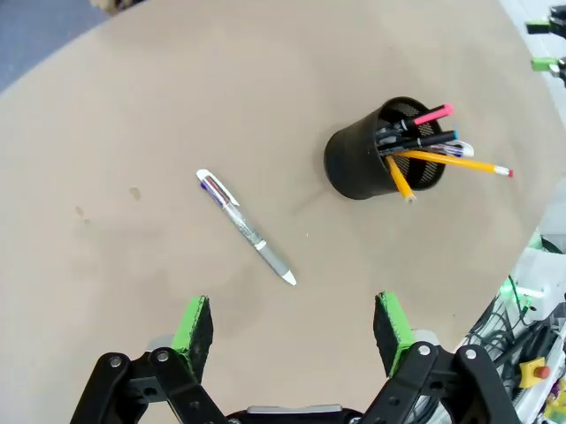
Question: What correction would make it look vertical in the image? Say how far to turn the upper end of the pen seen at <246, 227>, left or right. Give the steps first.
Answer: Ends: upper <200, 168>; lower <294, 286>
Result: turn it right by 39°

